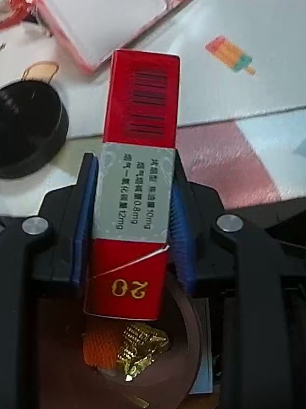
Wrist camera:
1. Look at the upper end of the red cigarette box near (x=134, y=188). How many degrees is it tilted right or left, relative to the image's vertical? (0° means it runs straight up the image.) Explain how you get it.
Ends: upper (x=143, y=52); lower (x=124, y=321)
Result: Right by 4°.
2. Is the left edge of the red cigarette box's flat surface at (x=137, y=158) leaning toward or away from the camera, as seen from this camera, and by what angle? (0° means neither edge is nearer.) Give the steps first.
Normal (right, down, forward): x=0.15, y=0.00, z=-0.99
Result: Toward the camera by 6°.
